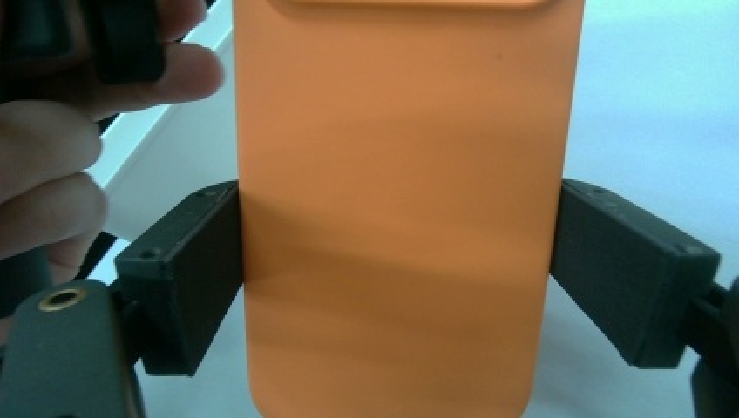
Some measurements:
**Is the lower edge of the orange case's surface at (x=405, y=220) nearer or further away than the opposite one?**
further away

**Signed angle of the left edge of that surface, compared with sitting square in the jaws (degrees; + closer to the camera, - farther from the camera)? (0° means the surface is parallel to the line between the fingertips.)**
-3

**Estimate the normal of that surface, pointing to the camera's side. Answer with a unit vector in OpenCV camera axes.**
[-0.04, 0.18, -0.98]

